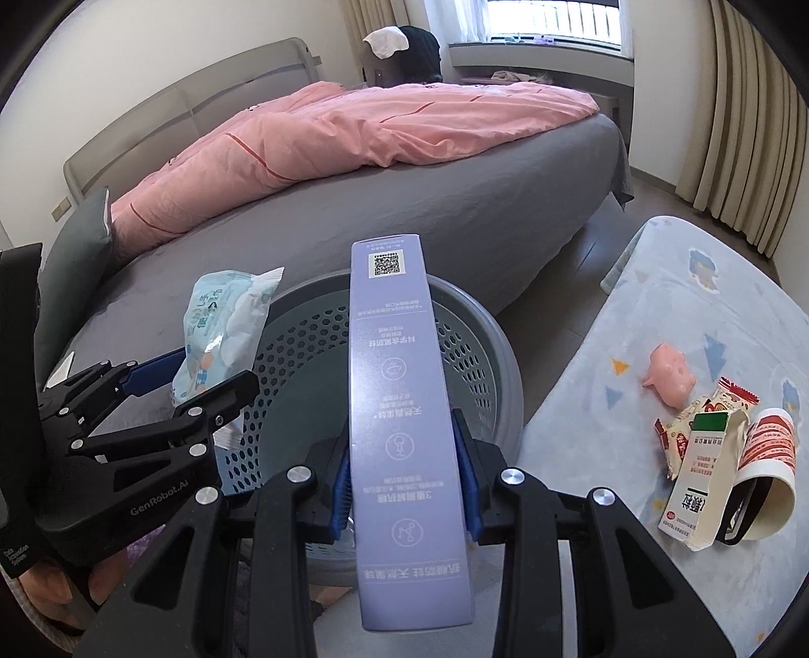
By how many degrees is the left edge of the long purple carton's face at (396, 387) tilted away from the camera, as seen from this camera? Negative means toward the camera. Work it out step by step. Normal (right, down, forward): (-0.06, -0.55, -0.84)
Result: 6
